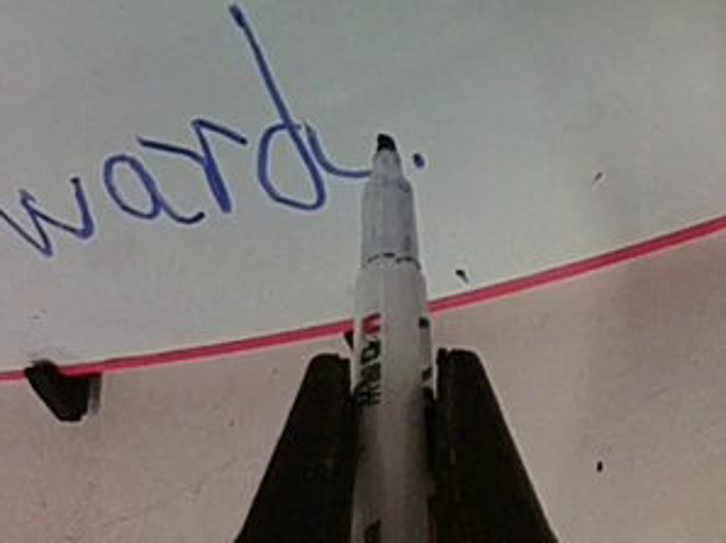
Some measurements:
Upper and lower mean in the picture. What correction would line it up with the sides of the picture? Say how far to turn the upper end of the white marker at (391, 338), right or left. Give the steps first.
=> Ends: upper (388, 135); lower (395, 542)
Result: Turn it right by 1°
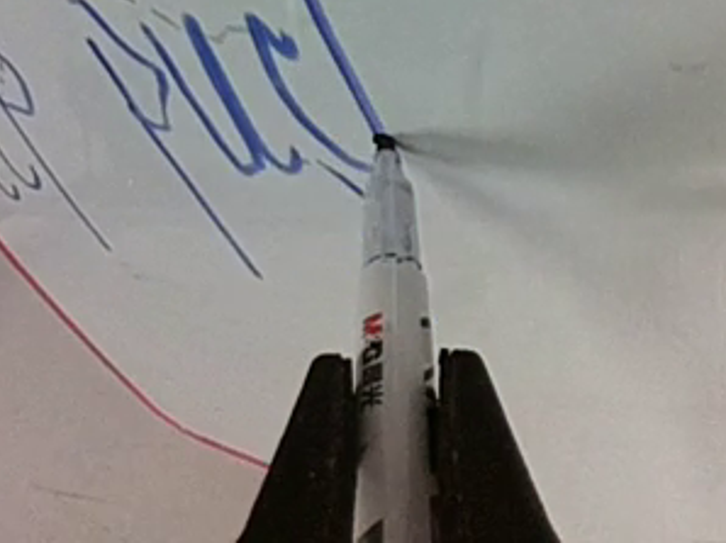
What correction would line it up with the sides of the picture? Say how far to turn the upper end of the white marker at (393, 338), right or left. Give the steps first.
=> Ends: upper (386, 135); lower (401, 542)
Result: Turn it right by 2°
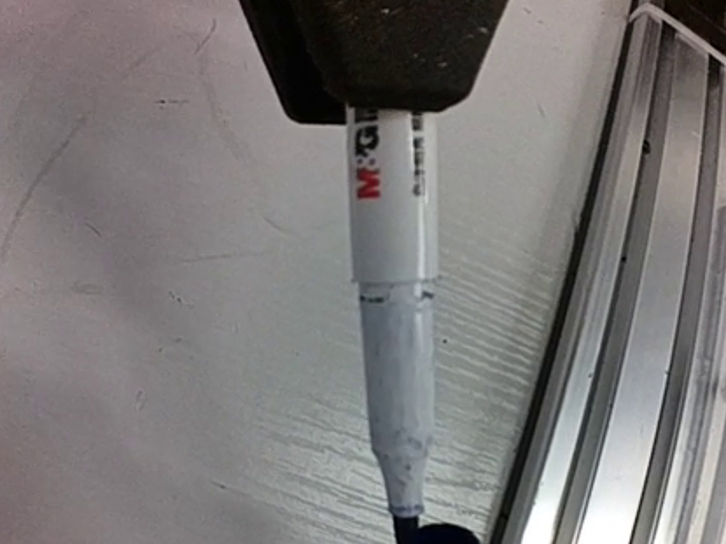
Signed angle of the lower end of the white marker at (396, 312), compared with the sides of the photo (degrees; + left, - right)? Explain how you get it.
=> Ends: lower (401, 517); upper (396, 107)
Result: -1
